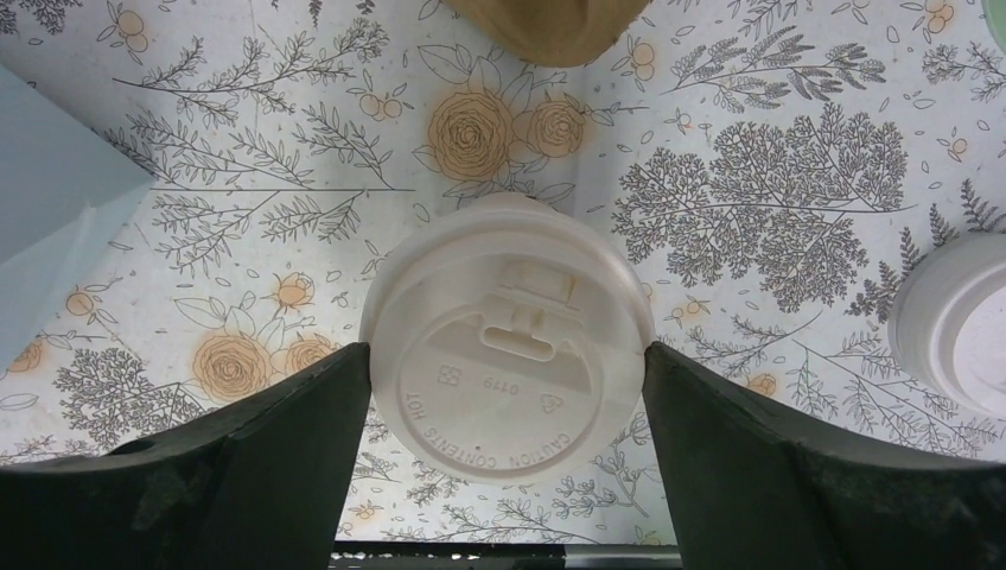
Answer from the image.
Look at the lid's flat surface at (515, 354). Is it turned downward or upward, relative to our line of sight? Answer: down
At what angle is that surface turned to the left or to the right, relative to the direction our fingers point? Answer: 1 deg right
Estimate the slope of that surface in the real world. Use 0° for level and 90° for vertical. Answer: 5 deg
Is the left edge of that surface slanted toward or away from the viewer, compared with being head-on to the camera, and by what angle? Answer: 2 deg toward
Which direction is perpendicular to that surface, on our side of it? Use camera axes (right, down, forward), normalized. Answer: x=0.00, y=0.34, z=-0.94
